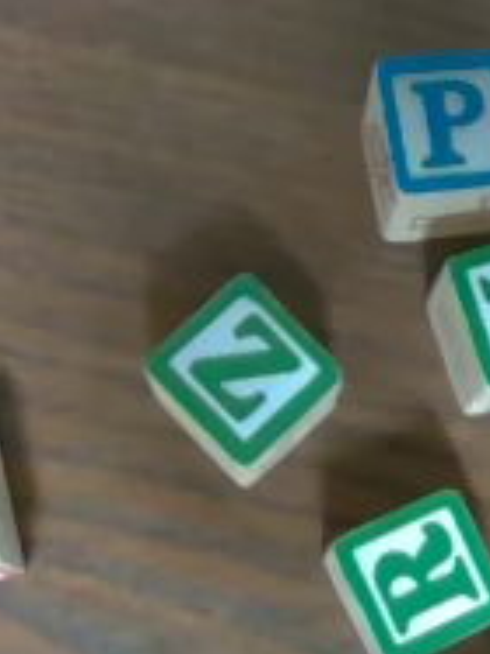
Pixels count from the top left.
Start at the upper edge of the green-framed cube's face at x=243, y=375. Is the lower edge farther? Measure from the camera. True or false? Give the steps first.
Normal (right, down, forward): x=0.00, y=-0.28, z=-0.96
Result: false

